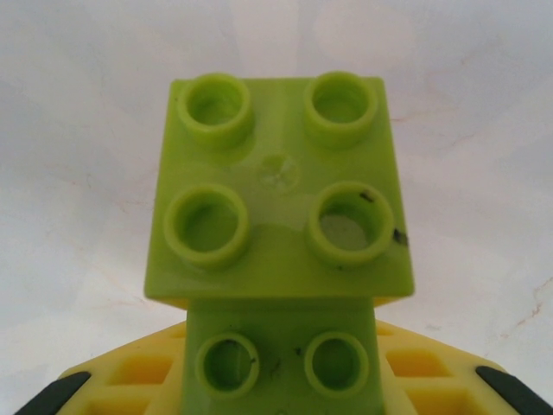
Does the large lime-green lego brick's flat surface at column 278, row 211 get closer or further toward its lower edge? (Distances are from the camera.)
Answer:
closer
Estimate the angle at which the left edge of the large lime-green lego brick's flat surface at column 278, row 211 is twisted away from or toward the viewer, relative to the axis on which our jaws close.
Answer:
1 degree toward the viewer
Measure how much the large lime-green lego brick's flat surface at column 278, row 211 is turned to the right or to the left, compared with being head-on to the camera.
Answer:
0 degrees
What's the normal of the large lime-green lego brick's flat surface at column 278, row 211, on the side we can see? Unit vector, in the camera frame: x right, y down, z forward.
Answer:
x=-0.01, y=-0.31, z=-0.95
